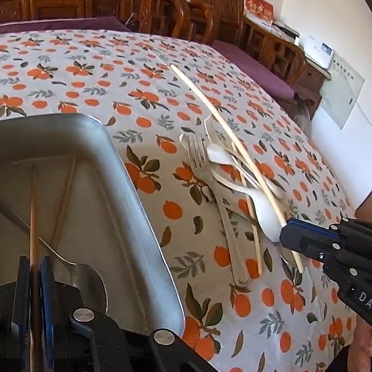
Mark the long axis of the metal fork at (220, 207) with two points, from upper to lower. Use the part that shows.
(185, 132) and (244, 286)
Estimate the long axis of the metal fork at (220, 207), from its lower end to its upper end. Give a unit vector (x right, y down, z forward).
[-0.31, -0.78, 0.54]
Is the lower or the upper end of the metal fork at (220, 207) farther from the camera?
the upper end
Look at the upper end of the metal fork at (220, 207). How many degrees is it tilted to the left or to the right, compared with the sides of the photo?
to the left by 21°
